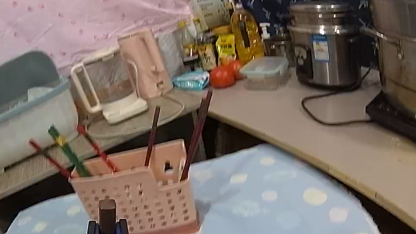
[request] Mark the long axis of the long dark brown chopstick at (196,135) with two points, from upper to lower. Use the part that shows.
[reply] (209,89) and (182,181)
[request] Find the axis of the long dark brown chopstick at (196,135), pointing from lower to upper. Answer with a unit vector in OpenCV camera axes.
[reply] x=0.29, y=-0.95, z=-0.10
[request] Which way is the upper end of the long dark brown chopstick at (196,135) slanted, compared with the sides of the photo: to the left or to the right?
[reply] To the right.
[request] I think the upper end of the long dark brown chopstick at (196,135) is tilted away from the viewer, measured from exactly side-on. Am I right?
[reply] No.
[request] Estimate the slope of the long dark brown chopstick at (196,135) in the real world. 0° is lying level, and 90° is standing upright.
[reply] 58 degrees.
